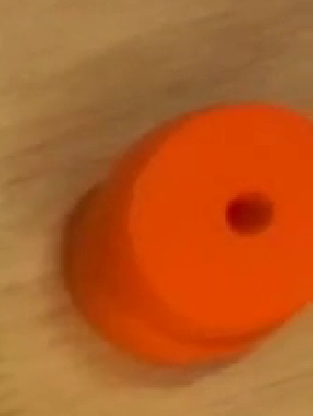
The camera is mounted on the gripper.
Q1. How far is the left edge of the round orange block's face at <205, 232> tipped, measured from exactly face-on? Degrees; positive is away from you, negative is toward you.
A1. -34

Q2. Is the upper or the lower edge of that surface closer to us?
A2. Lower

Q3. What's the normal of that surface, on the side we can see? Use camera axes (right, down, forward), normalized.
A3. [0.52, -0.18, -0.83]

